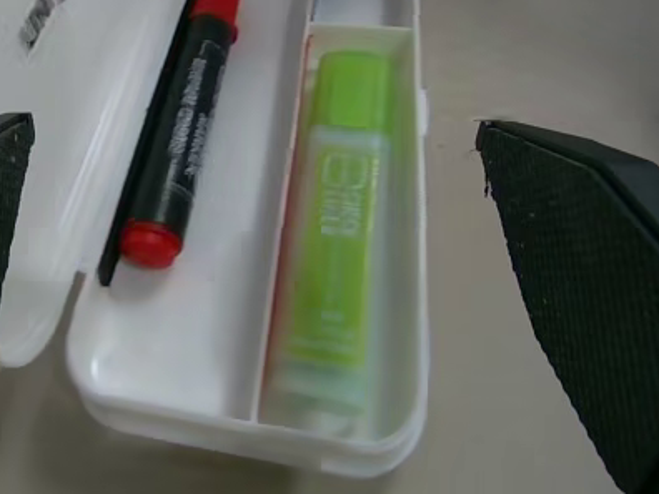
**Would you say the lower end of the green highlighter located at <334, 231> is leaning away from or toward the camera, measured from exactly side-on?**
toward

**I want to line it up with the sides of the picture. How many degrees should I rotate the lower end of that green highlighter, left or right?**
turn it 8° right

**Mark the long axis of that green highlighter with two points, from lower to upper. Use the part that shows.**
<306, 428> and <358, 51>

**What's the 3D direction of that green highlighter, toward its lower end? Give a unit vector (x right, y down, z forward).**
x=-0.14, y=0.89, z=-0.44

